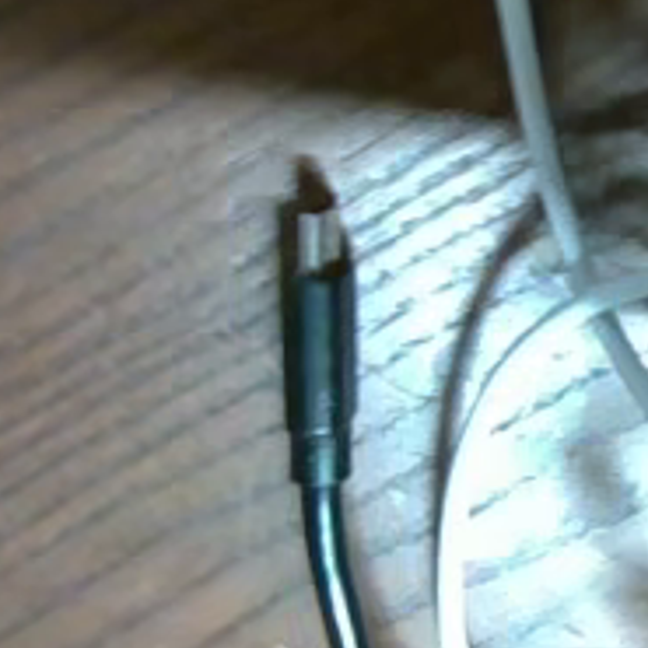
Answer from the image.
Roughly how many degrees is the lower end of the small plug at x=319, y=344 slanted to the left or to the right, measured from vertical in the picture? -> 0 degrees
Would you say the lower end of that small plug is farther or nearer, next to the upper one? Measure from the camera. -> farther
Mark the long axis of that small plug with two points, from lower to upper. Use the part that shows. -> x=320, y=486 and x=319, y=204
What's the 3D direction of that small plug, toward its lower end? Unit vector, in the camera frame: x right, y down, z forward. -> x=0.01, y=0.92, z=0.39
